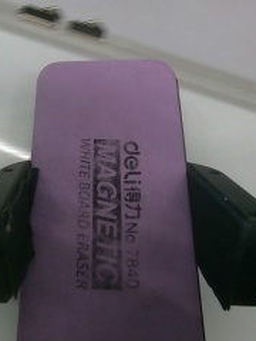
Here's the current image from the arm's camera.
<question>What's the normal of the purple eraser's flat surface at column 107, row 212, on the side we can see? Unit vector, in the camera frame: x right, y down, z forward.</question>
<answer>(0.10, -0.31, -0.95)</answer>
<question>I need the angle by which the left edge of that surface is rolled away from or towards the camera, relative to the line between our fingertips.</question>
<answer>4° away.</answer>
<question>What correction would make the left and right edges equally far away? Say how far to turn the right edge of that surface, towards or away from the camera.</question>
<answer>Turn it 2° towards the camera.</answer>
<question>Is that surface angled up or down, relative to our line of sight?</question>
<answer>Up.</answer>
